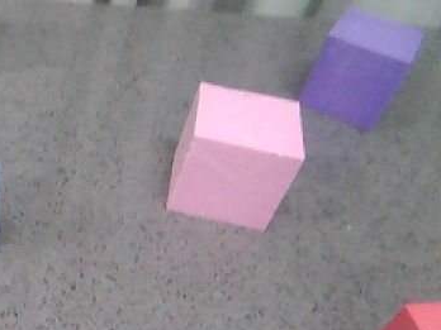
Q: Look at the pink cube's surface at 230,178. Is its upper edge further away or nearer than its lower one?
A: nearer
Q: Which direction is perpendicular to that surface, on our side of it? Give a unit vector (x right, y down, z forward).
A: x=-0.04, y=0.60, z=-0.80
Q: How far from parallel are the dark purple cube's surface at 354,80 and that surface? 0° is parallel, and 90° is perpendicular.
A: 18°
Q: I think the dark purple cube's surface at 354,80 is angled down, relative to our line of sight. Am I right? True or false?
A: true
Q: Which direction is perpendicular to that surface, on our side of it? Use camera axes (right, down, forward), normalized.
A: x=-0.33, y=0.49, z=-0.80
